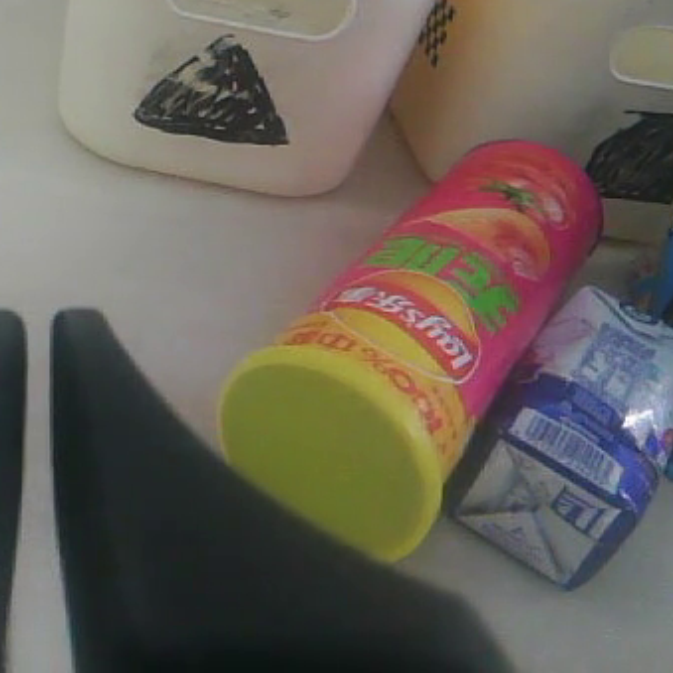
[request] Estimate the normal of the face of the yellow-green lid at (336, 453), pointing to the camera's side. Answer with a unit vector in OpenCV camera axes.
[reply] (-0.40, 0.48, -0.78)
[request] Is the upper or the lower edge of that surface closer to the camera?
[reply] upper
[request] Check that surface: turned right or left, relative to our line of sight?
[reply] left
